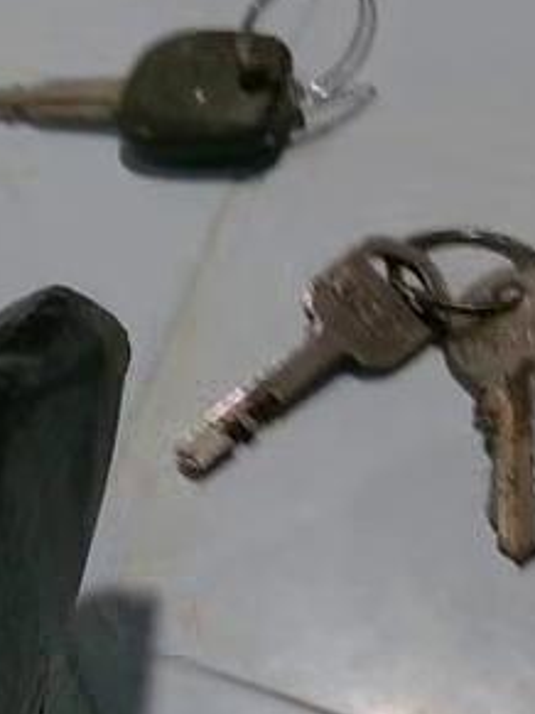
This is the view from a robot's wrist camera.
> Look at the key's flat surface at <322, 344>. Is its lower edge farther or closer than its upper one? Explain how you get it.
Normal (right, down, forward): (-0.01, -0.52, -0.86)
Result: Closer.
